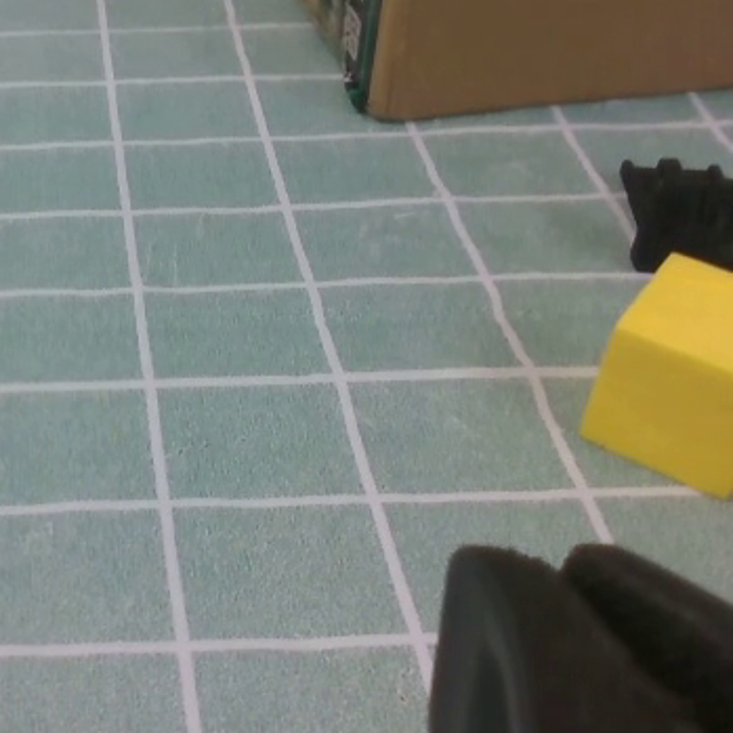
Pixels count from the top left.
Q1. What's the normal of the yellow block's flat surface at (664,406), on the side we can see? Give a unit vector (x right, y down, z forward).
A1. x=-0.52, y=0.54, z=-0.66

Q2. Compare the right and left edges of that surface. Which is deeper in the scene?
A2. The left edge.

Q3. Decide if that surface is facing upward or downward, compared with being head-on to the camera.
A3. Downward.

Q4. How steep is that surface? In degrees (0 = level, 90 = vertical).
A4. 87°.

